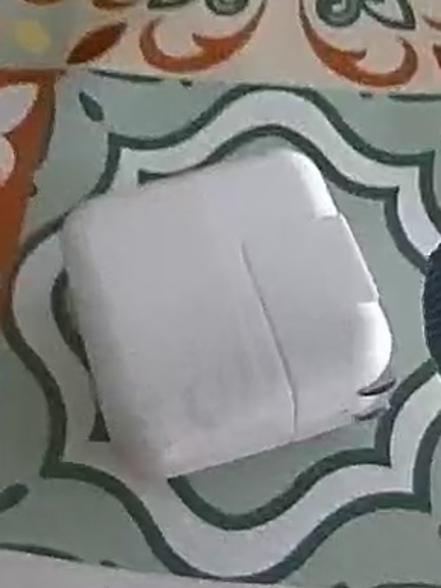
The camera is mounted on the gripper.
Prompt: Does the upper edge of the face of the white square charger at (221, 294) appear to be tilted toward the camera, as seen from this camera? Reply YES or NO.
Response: NO

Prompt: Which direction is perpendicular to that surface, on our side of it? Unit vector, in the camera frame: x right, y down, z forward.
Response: x=-0.03, y=-0.40, z=-0.92

